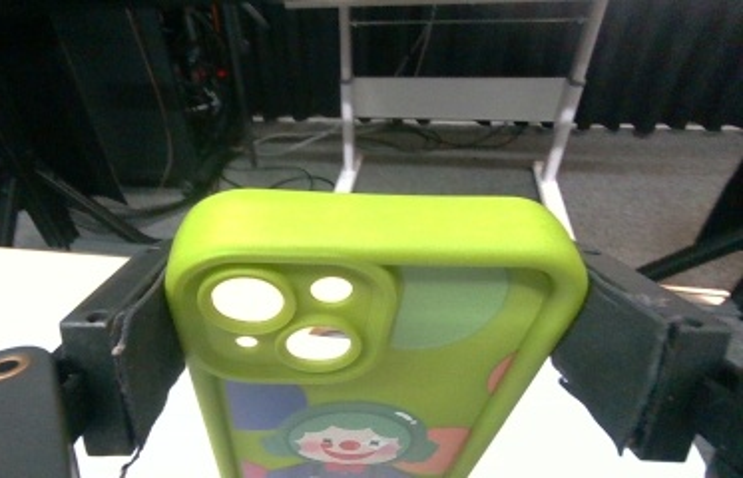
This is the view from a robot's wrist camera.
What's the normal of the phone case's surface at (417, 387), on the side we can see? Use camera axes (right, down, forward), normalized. x=0.11, y=0.60, z=-0.79
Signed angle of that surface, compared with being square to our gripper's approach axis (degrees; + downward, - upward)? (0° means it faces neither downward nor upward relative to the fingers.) 19
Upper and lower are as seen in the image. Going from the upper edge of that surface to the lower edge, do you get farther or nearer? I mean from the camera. farther
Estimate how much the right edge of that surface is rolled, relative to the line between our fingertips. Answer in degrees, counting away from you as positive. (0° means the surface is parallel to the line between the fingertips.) 1
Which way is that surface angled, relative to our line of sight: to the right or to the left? right
